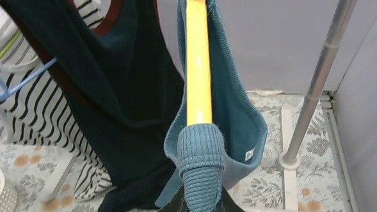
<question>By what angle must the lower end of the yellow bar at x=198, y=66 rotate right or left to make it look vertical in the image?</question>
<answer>turn it 2 degrees left</answer>
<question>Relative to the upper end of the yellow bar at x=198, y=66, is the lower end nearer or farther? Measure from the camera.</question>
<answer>nearer</answer>
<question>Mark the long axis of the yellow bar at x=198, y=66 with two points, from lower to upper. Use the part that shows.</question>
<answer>x=200, y=124 and x=195, y=0</answer>
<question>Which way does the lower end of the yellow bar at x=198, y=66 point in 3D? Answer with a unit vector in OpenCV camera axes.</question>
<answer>[0.02, 0.88, -0.48]</answer>
